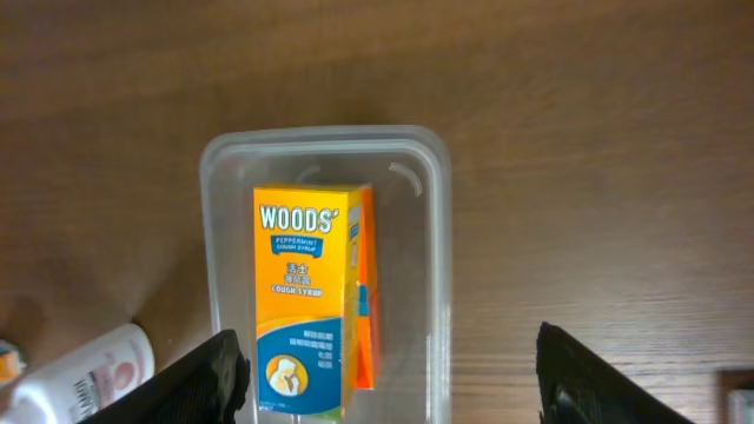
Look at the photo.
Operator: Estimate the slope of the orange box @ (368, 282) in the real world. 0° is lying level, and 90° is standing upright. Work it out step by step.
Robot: Ends: upper (367, 185); lower (370, 389)
Axis, lower to upper (right, down, forward): (-0.02, -1.00, -0.06)
Up: (-0.15, 0.13, -0.98)
Result: 3°
